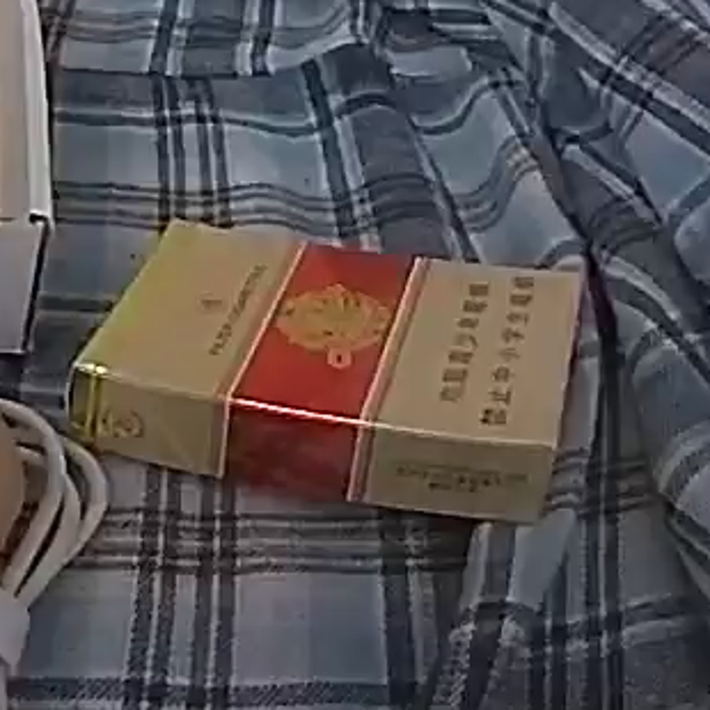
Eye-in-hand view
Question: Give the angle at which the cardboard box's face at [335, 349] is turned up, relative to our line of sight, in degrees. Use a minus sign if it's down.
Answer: 48

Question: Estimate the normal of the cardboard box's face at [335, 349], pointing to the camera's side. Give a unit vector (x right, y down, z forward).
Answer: [0.08, -0.74, -0.66]

